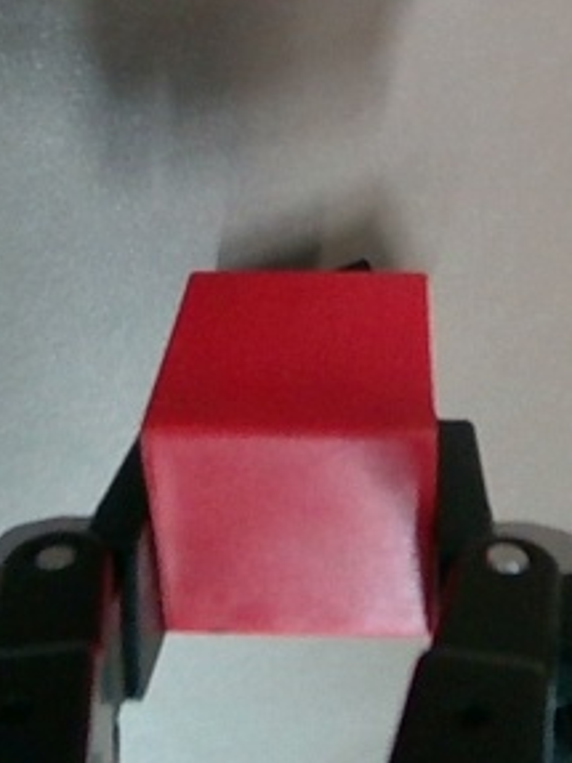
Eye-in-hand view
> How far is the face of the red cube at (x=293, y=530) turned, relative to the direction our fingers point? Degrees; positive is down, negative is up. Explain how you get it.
Normal (right, down, forward): x=-0.08, y=0.56, z=-0.83
Fingers: x=0.08, y=-0.31, z=0.95
Result: 16
